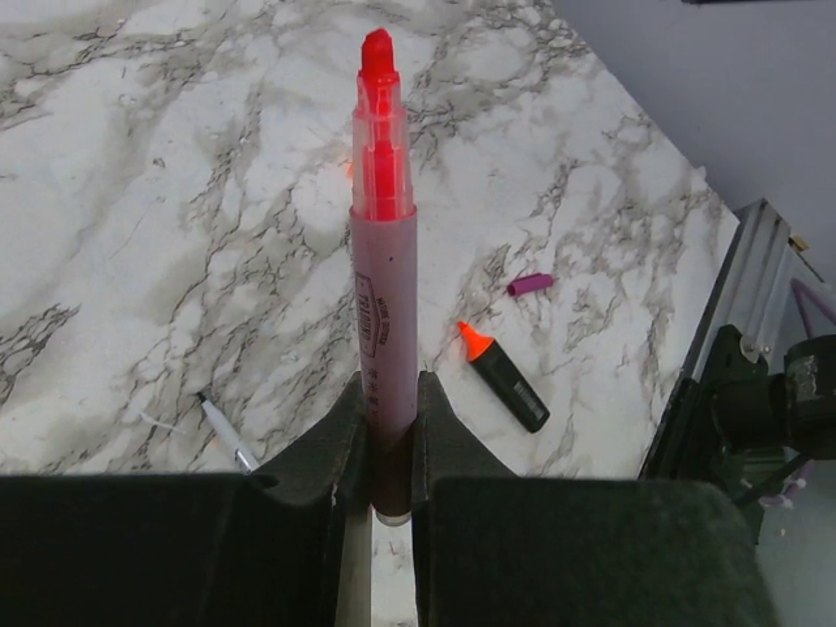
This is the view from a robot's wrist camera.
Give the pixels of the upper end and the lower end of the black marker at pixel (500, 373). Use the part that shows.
(459, 322) and (542, 427)
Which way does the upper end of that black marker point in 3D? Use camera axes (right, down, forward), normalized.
[-0.62, -0.78, -0.07]
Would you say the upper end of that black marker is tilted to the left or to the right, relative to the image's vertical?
Left.
